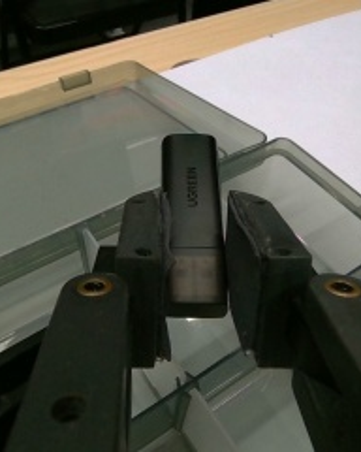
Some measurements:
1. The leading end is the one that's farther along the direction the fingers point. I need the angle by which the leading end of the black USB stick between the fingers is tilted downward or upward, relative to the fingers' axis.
44° up.
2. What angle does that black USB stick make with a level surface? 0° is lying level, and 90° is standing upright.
10°.
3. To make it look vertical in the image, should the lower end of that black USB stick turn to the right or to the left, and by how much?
Turn it 4° left.
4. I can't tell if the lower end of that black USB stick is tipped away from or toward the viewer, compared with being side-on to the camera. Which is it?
Toward.
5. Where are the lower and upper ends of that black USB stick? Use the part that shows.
(201, 317) and (187, 134)
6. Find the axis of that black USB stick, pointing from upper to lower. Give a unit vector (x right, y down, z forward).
x=0.05, y=0.87, z=-0.48
